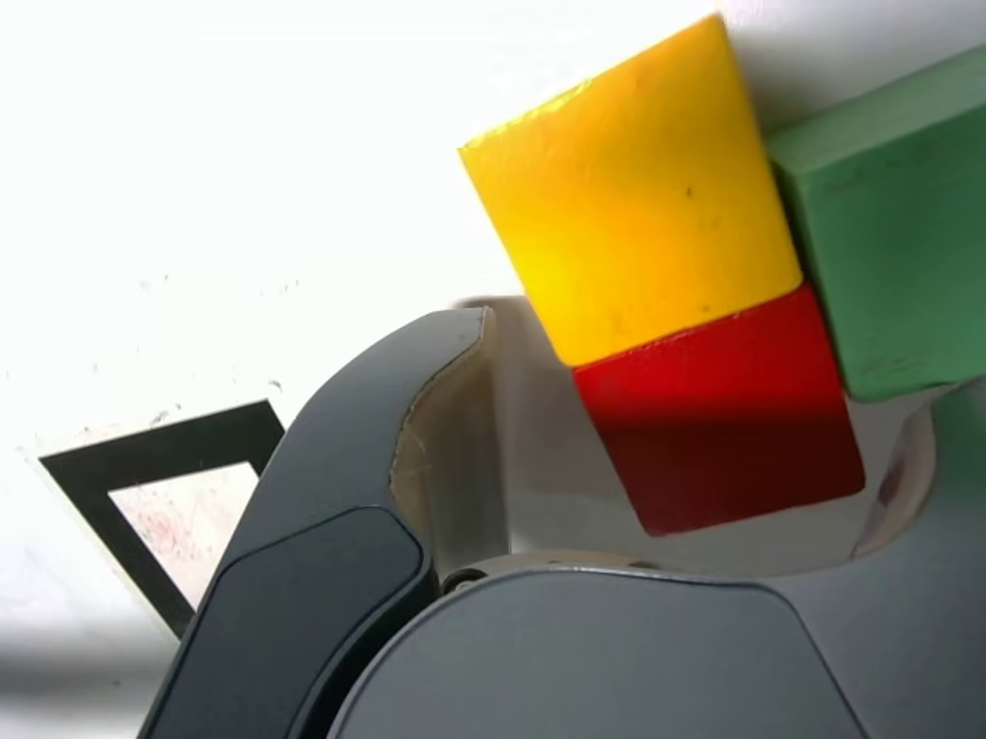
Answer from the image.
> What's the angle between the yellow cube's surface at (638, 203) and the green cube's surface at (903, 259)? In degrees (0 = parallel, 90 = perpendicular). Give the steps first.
Normal (right, down, forward): x=-0.17, y=0.45, z=-0.87
Other normal: x=-0.19, y=0.44, z=-0.88
Result: 1°.
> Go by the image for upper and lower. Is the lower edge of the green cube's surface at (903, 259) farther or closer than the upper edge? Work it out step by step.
Normal (right, down, forward): x=-0.19, y=0.44, z=-0.88
Result: Farther.
